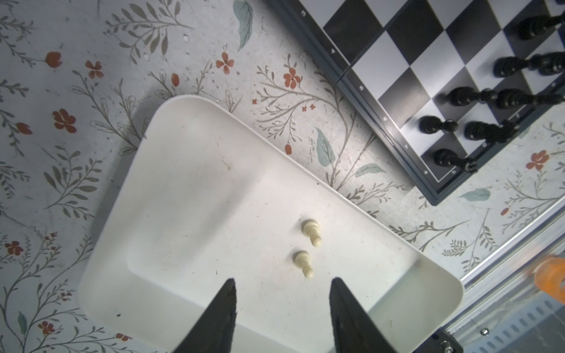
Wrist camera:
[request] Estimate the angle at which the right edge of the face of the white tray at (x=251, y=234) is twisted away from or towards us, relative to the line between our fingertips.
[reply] Away by 2°.
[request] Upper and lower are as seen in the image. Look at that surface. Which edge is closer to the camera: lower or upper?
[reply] Upper.
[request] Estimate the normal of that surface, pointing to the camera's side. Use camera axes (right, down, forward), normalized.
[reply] (0.05, 0.30, -0.95)
